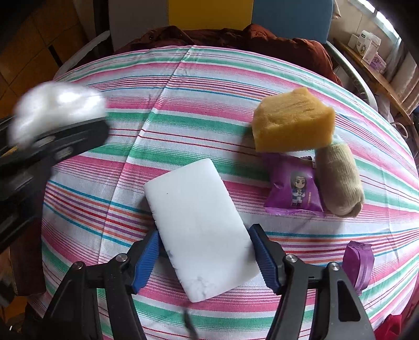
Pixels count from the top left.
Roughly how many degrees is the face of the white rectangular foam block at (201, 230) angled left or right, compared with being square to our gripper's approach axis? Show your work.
Normal (right, down, forward): x=0.00, y=-0.44, z=-0.90
Fingers: x=-0.02, y=-0.18, z=0.98
Result: 2° left.
